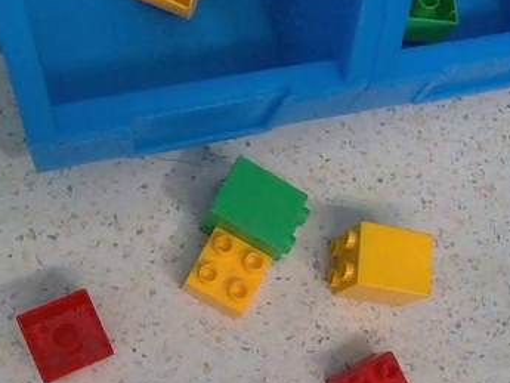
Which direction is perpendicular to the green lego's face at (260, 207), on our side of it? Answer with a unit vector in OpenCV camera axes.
[0.24, -0.33, -0.91]
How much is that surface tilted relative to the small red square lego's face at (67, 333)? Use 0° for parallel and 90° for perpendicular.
2°
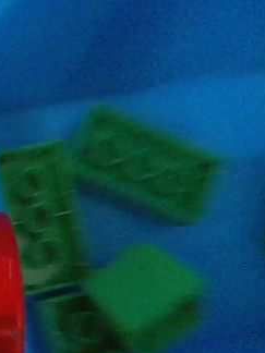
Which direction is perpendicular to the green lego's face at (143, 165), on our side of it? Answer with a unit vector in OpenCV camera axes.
[0.40, -0.15, -0.91]
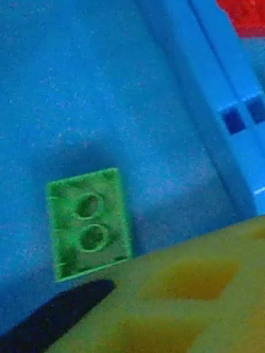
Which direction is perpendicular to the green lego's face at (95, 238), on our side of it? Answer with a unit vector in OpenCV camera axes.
[-0.15, -0.13, -0.98]
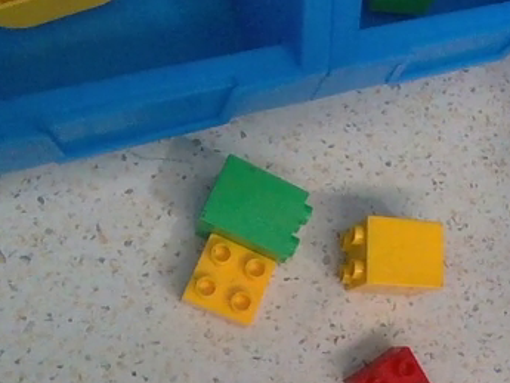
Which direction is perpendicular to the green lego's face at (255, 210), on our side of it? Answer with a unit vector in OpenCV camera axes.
[0.17, -0.26, -0.95]
